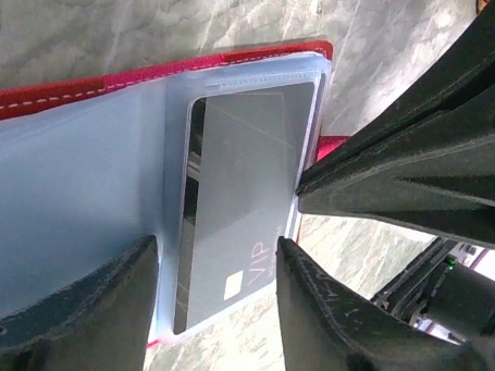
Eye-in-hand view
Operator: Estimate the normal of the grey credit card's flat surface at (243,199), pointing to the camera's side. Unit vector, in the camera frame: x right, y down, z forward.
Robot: (0.71, 0.38, -0.59)
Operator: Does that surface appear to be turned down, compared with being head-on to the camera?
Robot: Yes
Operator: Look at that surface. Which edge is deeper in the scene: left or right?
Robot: Right
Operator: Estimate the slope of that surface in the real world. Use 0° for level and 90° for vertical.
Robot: 2 degrees
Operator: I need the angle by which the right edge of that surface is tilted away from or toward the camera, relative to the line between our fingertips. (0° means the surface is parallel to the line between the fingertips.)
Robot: Away by 44 degrees
